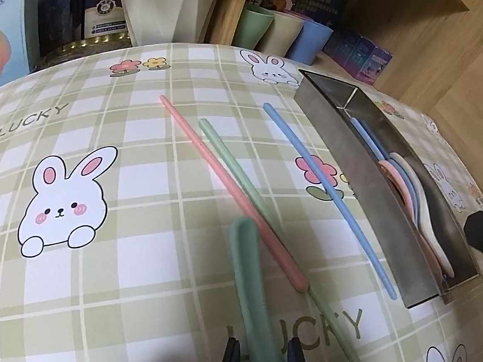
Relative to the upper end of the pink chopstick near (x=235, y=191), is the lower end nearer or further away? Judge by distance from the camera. nearer
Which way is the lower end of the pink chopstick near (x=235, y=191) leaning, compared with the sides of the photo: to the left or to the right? right
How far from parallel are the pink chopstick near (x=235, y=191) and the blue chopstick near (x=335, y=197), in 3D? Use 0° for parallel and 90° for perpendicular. 8°
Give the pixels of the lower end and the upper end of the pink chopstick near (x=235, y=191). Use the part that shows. (x=307, y=291) and (x=161, y=95)
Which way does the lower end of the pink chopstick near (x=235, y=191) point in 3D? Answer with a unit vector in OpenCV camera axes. x=0.53, y=0.69, z=-0.49
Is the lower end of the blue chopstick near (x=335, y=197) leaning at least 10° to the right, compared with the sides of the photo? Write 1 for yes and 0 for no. 1
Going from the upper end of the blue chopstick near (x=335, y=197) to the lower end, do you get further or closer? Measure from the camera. closer
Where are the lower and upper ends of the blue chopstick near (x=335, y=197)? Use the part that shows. (x=395, y=299) and (x=263, y=104)
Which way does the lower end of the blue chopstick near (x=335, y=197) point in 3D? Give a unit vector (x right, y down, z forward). x=0.41, y=0.73, z=-0.55
